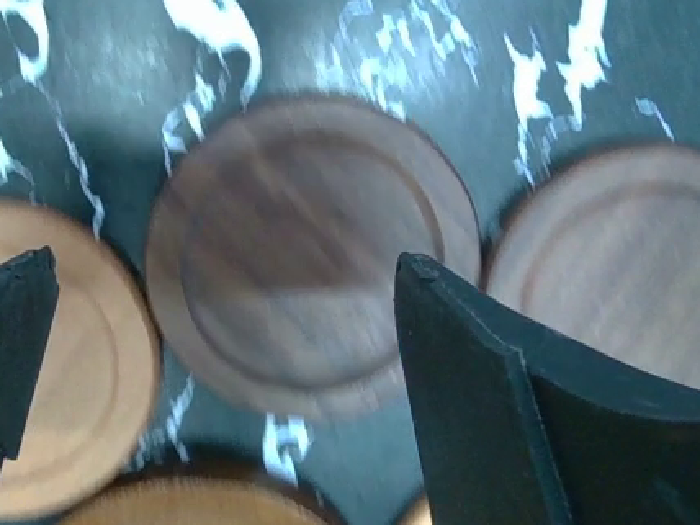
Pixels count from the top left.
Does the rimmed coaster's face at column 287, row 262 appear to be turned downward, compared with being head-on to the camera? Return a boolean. True
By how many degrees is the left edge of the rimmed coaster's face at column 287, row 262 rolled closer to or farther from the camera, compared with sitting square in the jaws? Closer by 1 deg
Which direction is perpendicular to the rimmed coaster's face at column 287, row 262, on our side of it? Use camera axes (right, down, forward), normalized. (0.15, 0.24, -0.96)
